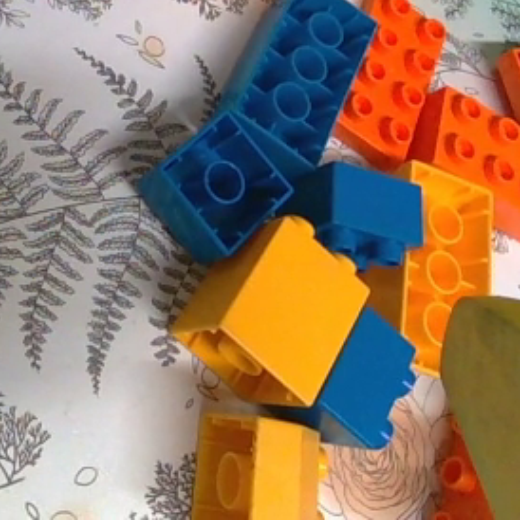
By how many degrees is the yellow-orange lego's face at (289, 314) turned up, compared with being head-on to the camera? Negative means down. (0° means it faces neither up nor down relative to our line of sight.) 7
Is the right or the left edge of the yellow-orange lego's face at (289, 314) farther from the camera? Right.
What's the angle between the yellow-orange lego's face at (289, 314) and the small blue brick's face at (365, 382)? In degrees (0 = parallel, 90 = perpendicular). 3 degrees.
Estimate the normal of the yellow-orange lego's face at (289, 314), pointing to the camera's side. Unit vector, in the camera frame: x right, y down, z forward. [0.50, -0.17, -0.85]
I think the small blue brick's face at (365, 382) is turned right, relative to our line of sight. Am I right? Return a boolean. True
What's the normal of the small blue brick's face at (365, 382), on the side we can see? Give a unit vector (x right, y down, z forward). [0.53, -0.13, -0.83]
